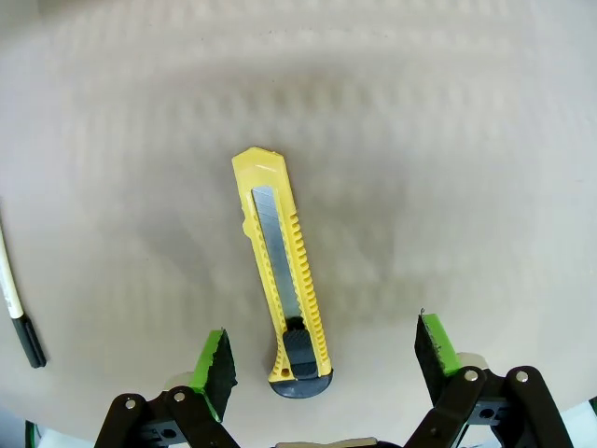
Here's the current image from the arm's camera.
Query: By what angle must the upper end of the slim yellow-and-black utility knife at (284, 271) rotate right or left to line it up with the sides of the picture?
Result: turn it 11° right
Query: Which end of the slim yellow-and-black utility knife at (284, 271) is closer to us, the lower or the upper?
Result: the upper end
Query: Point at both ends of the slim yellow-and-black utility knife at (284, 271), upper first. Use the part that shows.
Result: (260, 146) and (310, 396)
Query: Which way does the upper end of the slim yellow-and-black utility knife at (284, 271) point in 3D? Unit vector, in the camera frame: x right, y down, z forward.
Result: (-0.16, -0.95, -0.27)
